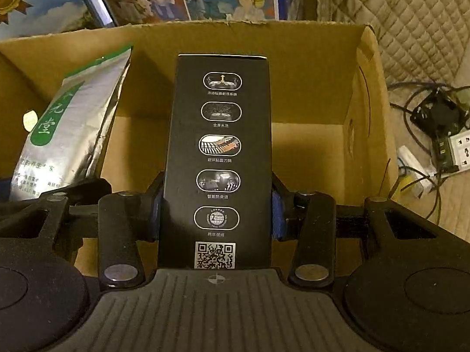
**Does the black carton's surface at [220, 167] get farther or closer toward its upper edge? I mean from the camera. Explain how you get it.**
Normal (right, down, forward): (0.07, -0.19, -0.98)
Result: farther

